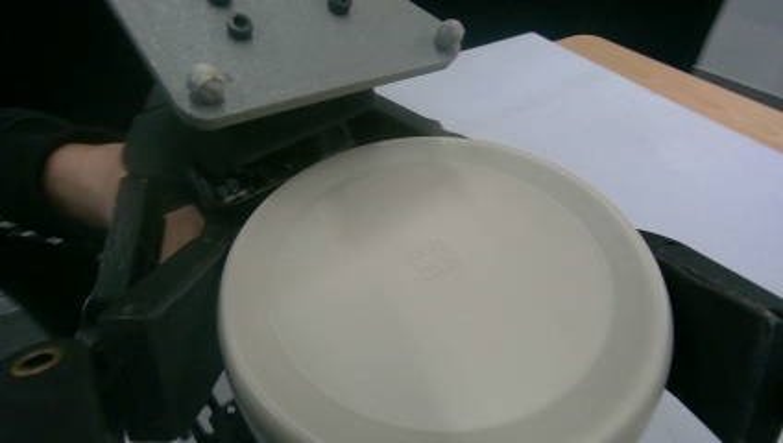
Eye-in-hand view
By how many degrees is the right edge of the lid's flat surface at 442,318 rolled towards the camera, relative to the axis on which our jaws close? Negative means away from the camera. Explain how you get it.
Normal (right, down, forward): [-0.02, -0.66, -0.75]
Line between the fingertips: [1.00, 0.01, 0.01]
Result: 2

